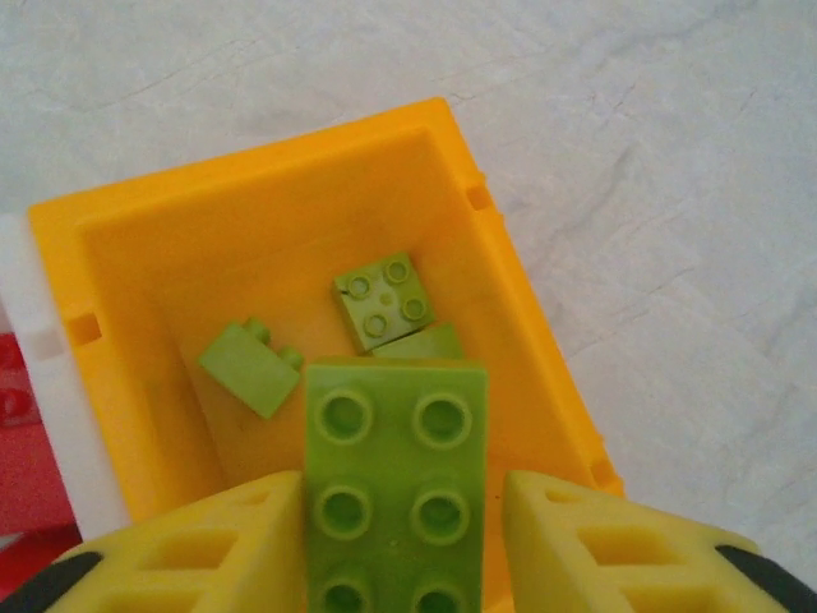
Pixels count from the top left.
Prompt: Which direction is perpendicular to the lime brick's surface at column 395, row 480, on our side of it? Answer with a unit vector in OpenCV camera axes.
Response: [0.04, -0.03, -1.00]

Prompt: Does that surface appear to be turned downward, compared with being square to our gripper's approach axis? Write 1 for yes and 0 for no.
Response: 0

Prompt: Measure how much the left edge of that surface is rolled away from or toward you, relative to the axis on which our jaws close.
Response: toward by 1°

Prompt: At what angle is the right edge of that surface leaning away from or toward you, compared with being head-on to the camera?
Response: away by 1°

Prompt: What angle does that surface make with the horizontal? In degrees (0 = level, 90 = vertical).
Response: 14°

